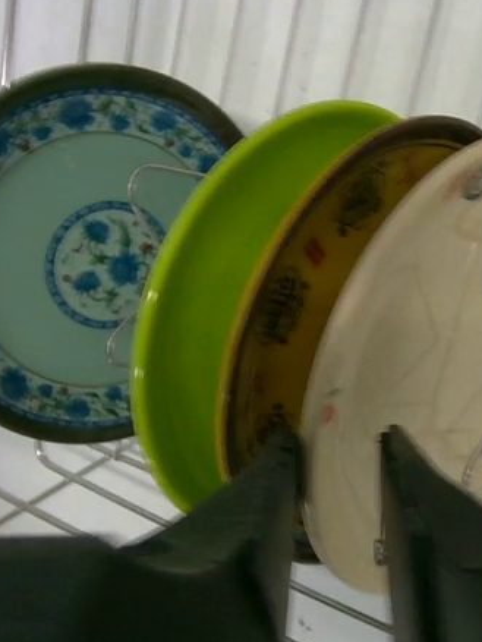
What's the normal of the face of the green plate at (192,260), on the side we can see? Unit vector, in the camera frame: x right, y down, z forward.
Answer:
[0.58, 0.26, -0.77]
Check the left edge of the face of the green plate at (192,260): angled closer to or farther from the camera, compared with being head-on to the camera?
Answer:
Closer to the camera
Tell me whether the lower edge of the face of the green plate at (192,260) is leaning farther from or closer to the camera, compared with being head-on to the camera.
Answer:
Farther from the camera
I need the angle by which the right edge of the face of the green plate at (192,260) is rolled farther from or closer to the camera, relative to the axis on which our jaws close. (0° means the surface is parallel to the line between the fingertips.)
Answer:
45° farther from the camera
